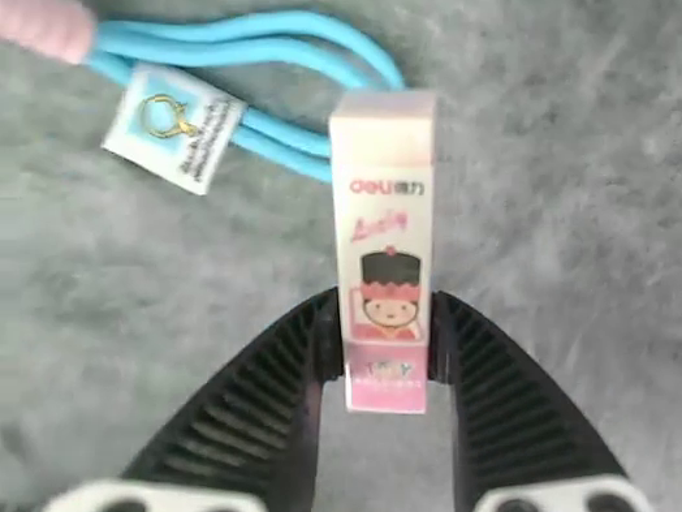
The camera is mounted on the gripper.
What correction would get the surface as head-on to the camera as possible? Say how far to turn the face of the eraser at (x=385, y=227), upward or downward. turn it 30° up
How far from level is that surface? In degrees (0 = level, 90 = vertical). 3°
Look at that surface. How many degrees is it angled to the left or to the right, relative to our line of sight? 11° left
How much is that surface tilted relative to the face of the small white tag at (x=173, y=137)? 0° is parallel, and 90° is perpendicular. 8°
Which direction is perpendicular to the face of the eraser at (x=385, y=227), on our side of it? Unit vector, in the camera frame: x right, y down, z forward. x=-0.23, y=0.54, z=-0.81
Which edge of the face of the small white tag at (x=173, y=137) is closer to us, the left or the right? right
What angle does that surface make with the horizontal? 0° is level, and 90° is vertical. 6°
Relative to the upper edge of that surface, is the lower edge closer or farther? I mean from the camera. farther
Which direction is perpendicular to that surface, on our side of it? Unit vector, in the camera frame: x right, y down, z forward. x=-0.17, y=0.43, z=-0.89
